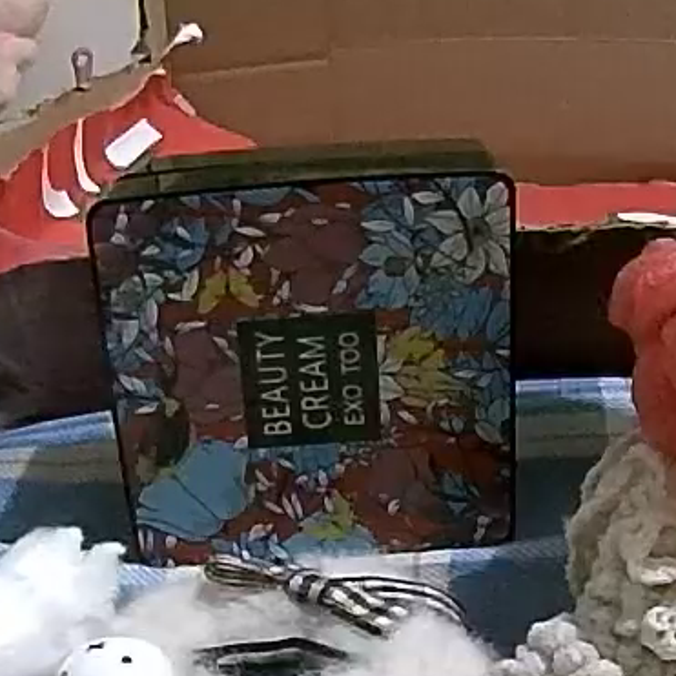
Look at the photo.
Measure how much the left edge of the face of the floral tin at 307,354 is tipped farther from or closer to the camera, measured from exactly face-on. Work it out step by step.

Normal (right, down, forward): x=-0.02, y=0.30, z=-0.95
Result: 3 deg farther from the camera

